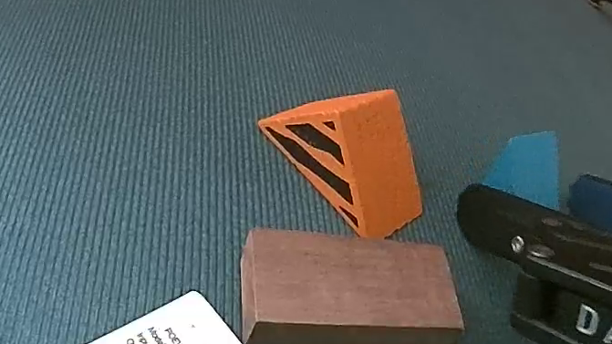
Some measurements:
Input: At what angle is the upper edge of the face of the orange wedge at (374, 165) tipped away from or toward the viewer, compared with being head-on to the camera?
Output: 0 degrees
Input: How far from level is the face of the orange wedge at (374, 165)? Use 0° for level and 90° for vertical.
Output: 46 degrees
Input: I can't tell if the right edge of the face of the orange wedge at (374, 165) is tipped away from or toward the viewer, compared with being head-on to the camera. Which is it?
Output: away from the viewer
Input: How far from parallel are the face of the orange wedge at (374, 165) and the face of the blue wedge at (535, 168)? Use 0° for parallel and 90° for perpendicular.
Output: 20 degrees
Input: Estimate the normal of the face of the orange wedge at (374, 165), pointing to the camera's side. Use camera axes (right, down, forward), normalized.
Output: (0.64, 0.00, -0.77)
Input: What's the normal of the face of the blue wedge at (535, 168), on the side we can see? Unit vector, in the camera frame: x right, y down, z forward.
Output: (0.33, -0.03, -0.94)
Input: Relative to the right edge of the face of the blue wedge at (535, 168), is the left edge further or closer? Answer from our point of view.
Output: closer
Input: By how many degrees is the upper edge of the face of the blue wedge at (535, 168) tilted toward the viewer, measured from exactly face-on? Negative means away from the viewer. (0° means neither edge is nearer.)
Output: -2
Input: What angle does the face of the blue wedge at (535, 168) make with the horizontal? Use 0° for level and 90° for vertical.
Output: 42 degrees
